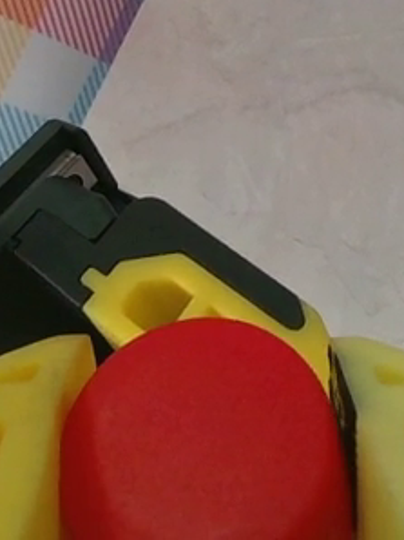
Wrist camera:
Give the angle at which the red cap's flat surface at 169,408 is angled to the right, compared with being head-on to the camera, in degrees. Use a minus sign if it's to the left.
-10
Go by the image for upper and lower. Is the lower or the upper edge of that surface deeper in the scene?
the upper edge
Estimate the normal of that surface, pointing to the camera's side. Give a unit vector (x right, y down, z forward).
(-0.12, -0.64, -0.76)
